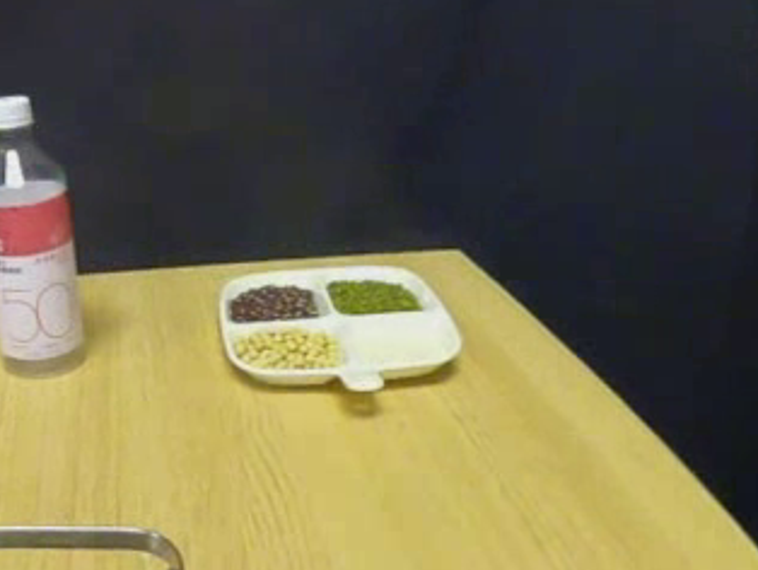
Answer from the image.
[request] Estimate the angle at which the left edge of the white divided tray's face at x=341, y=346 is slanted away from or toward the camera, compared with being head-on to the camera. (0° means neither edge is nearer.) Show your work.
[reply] Normal (right, down, forward): (0.07, -0.92, -0.39)
Result: 7° toward
